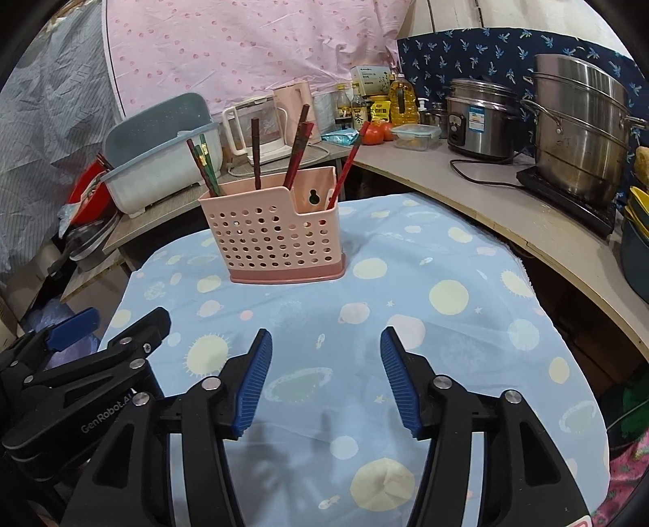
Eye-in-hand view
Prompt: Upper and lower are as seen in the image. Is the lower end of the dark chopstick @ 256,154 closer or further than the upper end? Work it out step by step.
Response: Ends: lower 258,190; upper 255,118
Axis, upper to lower (right, down, forward): x=-0.08, y=0.70, z=0.71
Result: further

